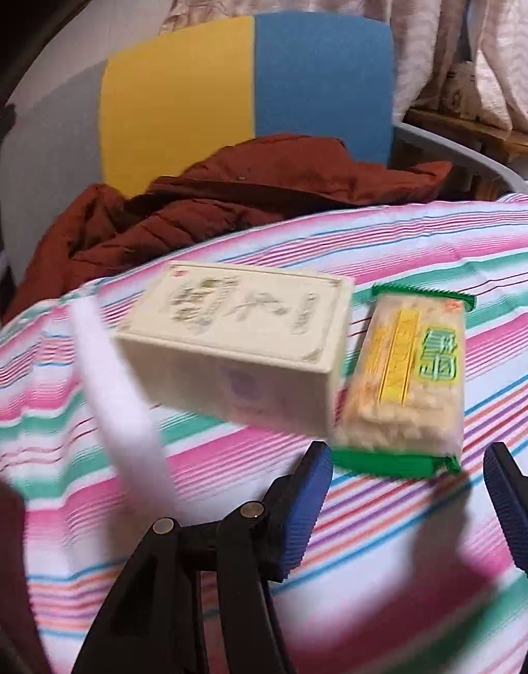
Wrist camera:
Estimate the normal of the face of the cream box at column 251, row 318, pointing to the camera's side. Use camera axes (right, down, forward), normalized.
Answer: x=-0.16, y=-0.67, z=-0.73
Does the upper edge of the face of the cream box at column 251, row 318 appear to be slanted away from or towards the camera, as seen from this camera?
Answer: Away.
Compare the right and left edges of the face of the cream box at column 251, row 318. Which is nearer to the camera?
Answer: Right.
